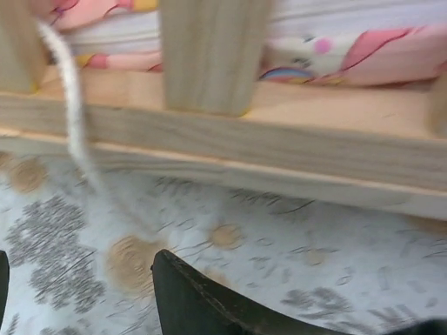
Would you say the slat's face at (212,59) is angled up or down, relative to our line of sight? Down
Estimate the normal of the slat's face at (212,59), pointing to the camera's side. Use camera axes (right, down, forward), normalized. x=-0.13, y=0.84, z=-0.52
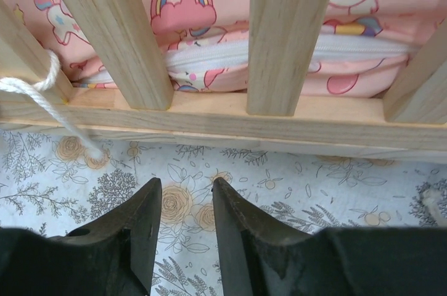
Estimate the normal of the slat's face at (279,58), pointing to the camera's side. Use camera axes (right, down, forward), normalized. x=-0.10, y=0.88, z=-0.46
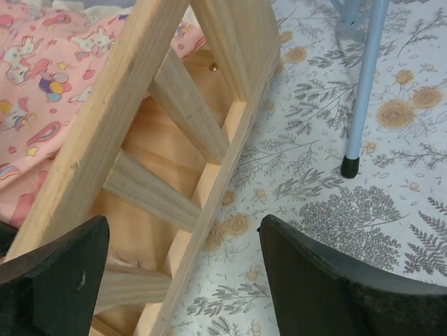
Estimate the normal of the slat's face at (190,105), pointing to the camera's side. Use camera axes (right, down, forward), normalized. x=0.89, y=0.30, z=-0.36
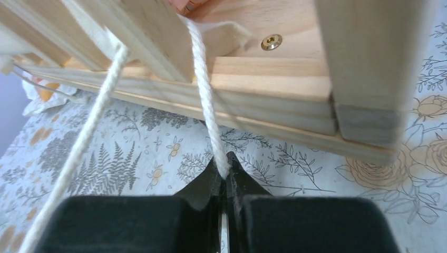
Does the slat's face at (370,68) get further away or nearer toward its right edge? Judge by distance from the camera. Nearer
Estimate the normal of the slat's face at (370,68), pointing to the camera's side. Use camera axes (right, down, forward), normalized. x=-0.45, y=0.84, z=-0.30
